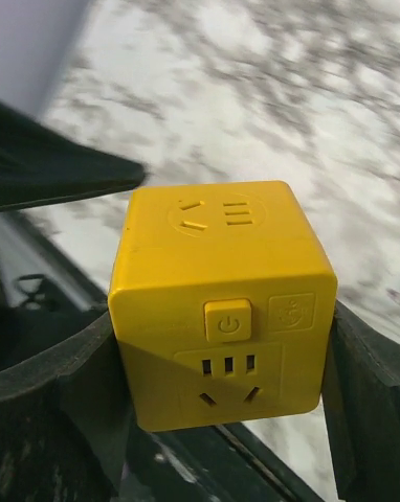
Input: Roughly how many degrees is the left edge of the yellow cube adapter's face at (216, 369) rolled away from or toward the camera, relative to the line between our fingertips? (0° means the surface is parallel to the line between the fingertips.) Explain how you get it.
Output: Normal (right, down, forward): (0.05, 0.51, -0.86)
Line between the fingertips: (0.99, -0.02, -0.14)
Result: 9° toward
